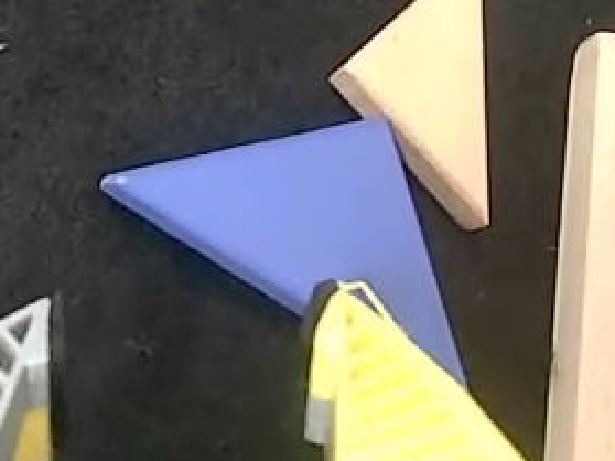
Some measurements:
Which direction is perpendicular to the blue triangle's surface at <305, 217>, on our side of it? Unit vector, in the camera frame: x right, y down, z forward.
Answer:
(0.34, -0.13, -0.93)
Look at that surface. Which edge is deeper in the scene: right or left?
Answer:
Right.
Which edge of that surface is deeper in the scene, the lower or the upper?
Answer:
Upper.
